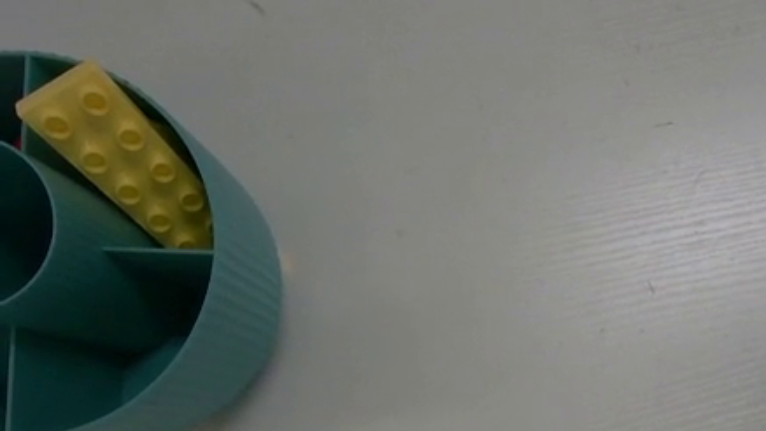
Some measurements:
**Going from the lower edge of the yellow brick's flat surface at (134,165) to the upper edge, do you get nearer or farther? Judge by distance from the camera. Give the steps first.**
Normal (right, down, forward): x=0.33, y=0.46, z=-0.82
Result: nearer

